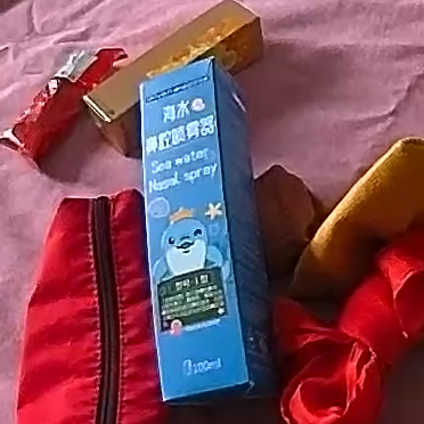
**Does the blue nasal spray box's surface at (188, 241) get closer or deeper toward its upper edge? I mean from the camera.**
Deeper.

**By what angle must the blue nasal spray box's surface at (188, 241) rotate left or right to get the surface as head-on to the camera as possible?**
Turn it right by 30°.

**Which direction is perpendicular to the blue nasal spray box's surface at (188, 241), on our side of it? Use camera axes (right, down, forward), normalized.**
x=-0.45, y=-0.34, z=-0.83

